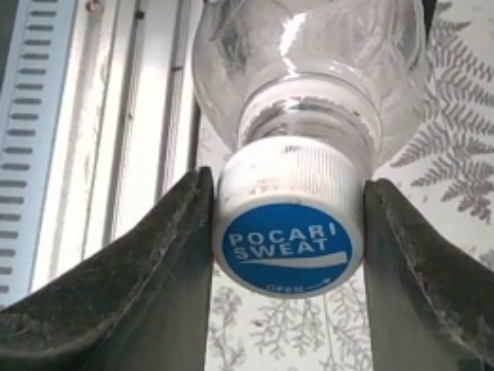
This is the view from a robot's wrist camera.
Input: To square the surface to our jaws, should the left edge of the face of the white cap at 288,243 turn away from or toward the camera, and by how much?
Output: turn it toward the camera by 1°
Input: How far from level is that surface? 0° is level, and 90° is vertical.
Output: 53°
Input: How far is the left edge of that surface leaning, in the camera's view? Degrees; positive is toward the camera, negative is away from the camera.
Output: -2
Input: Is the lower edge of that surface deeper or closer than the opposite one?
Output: deeper
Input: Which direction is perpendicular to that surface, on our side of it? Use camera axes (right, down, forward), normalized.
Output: [-0.07, 0.63, -0.78]
